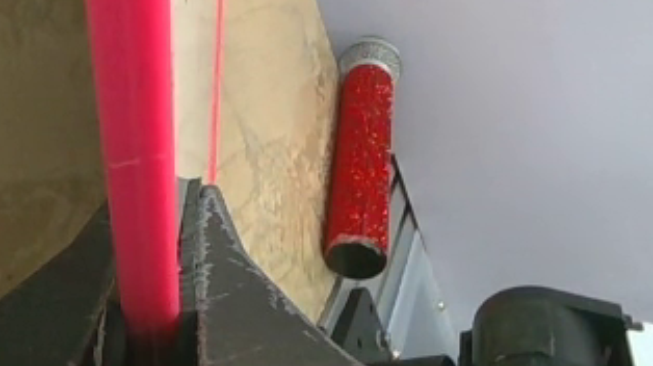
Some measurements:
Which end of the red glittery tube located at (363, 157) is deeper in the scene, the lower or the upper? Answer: upper
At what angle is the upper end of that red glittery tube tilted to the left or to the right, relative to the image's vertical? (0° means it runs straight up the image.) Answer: right by 3°
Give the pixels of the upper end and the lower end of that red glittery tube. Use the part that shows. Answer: (369, 38) and (356, 279)
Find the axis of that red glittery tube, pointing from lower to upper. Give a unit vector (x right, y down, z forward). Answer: [0.08, -0.71, 0.71]
